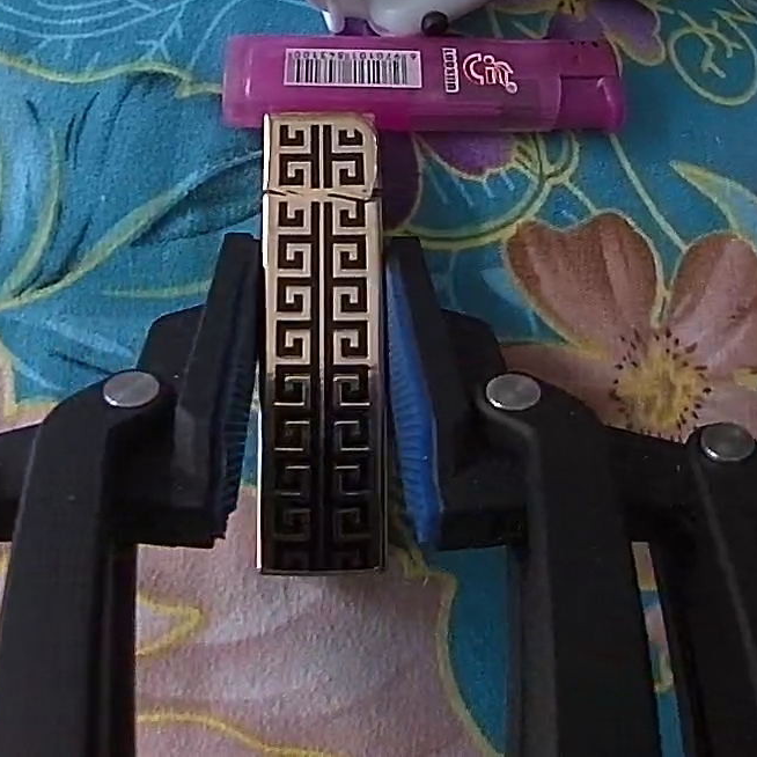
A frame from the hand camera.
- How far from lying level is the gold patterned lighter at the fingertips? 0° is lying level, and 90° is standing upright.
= 2 deg.
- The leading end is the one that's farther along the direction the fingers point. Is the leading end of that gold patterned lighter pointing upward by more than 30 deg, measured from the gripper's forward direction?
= Yes.
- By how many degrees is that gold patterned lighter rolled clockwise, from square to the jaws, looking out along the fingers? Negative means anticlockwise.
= -1
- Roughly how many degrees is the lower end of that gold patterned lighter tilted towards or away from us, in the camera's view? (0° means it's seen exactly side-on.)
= Towards by 4 deg.
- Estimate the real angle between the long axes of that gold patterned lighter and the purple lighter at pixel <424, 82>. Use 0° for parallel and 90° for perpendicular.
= 86 deg.
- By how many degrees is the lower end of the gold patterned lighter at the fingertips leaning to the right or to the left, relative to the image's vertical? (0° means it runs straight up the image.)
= Right by 1 deg.
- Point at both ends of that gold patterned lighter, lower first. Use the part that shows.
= <329, 573> and <318, 114>
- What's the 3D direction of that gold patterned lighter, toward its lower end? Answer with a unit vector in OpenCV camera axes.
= [0.04, 1.00, -0.01]
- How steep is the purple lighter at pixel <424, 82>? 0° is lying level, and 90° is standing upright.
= 1 deg.
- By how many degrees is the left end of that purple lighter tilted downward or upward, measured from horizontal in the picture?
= Up by 3 deg.
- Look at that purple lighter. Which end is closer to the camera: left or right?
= Left.
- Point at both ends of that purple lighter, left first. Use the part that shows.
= <223, 72> and <624, 91>
